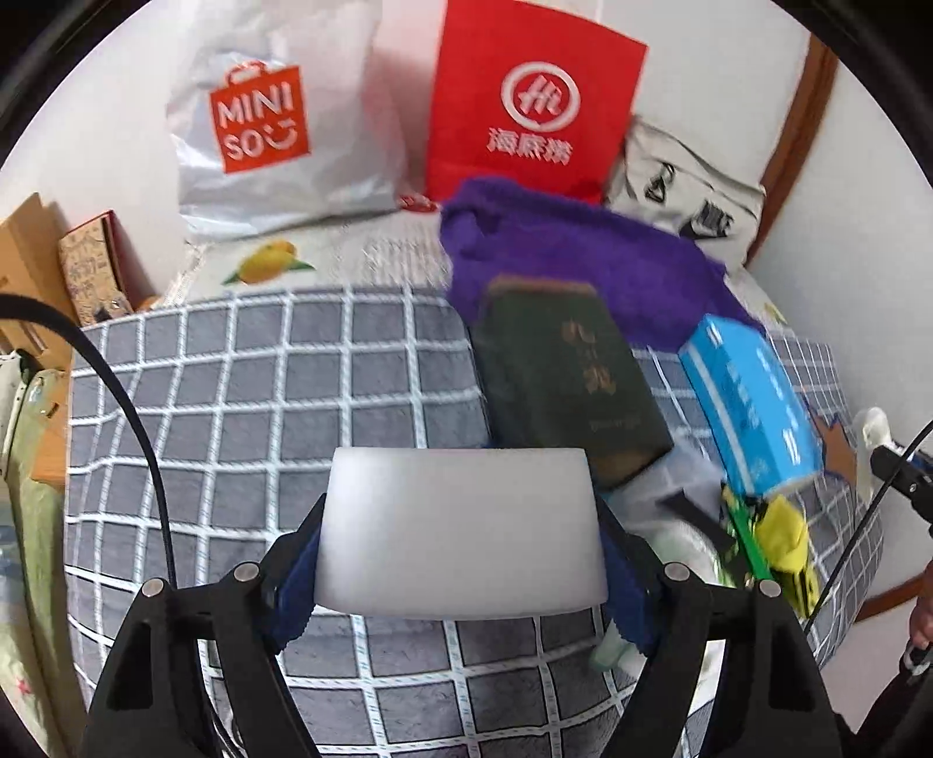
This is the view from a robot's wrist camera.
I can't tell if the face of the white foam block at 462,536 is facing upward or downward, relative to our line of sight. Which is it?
Upward

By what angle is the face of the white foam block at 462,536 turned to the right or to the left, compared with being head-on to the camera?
8° to the right

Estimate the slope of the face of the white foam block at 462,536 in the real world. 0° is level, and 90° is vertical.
2°

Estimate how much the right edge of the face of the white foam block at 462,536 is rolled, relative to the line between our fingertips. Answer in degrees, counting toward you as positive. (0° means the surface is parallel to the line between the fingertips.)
-7

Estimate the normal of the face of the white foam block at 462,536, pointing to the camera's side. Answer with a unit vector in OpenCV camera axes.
[0.14, -0.64, -0.76]

